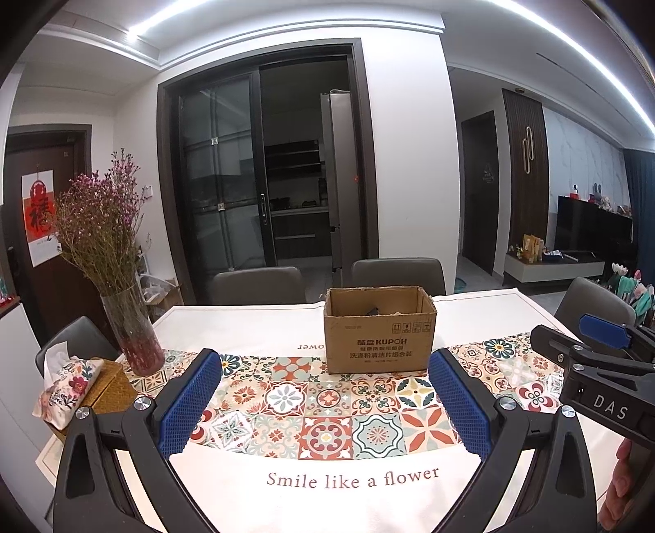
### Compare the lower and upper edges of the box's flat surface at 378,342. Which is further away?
lower

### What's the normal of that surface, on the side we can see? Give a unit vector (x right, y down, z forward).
(-0.10, 0.32, -0.94)

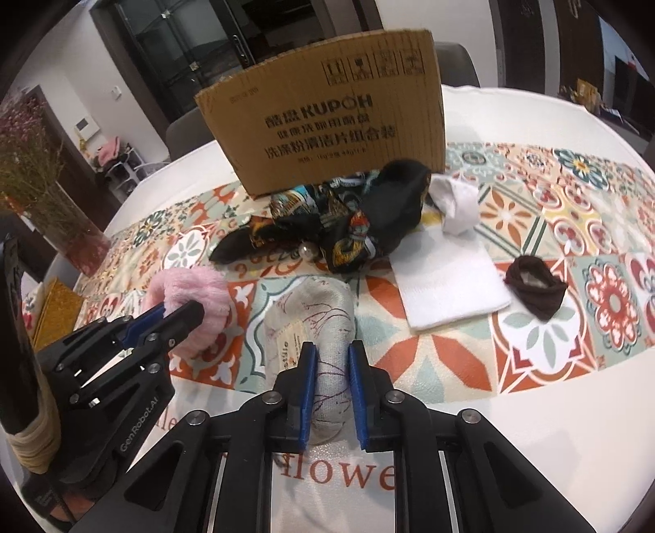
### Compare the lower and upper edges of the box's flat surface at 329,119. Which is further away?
lower

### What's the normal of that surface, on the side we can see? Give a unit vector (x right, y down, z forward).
(-0.16, 0.81, -0.56)

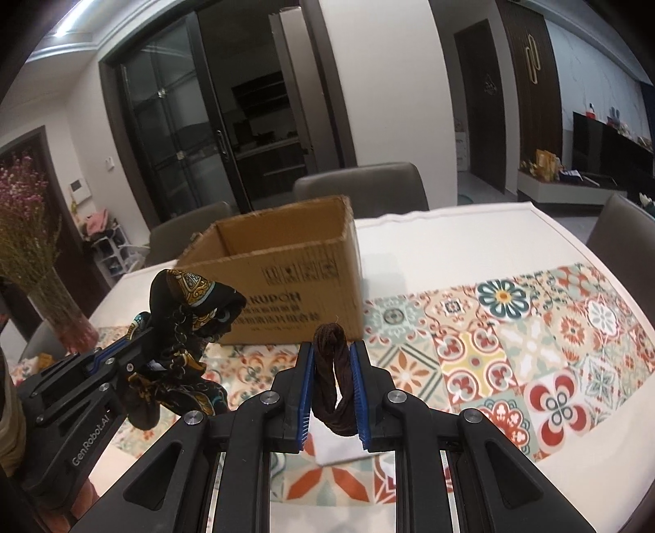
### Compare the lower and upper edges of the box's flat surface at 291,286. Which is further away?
lower

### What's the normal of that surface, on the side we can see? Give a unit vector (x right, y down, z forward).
(-0.10, 0.57, -0.82)

